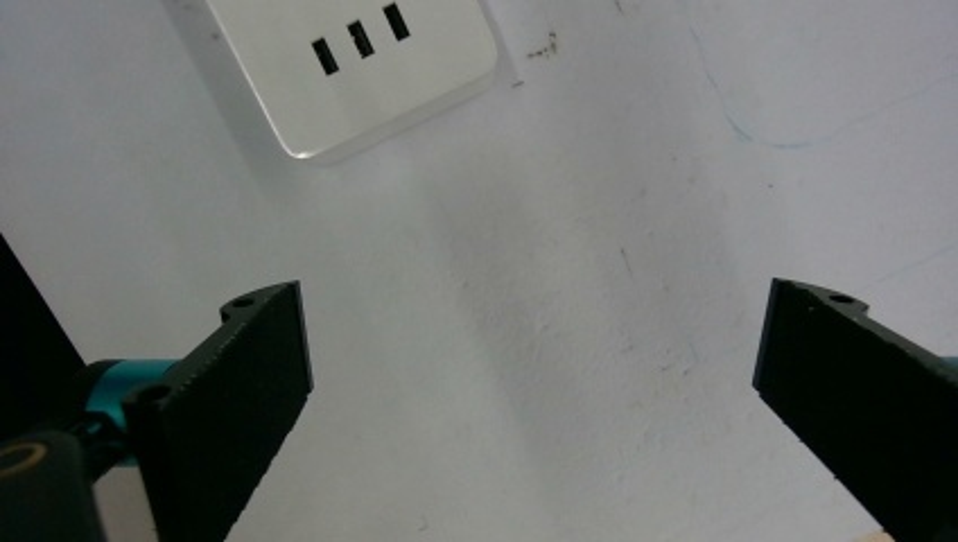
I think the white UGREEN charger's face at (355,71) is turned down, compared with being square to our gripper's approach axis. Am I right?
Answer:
no
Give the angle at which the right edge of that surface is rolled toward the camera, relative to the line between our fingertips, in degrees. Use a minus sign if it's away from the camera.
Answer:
-2
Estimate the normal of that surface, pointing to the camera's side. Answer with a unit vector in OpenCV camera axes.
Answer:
(0.04, 0.13, -0.99)
